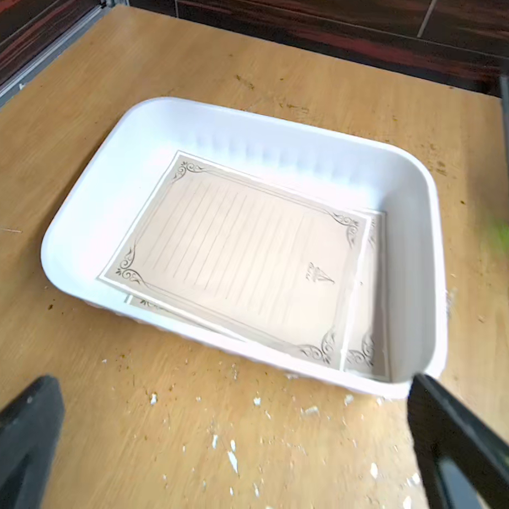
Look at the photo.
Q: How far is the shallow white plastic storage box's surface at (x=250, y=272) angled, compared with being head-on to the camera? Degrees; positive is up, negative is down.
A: 26
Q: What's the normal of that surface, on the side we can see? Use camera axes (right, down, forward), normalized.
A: [0.08, -0.47, -0.88]
